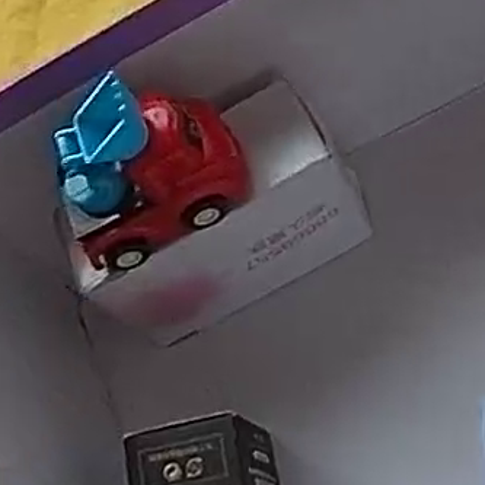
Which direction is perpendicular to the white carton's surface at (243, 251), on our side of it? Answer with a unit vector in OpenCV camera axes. (0.37, 0.77, -0.53)
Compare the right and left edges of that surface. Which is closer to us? The left edge
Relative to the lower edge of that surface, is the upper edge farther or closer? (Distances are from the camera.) Closer
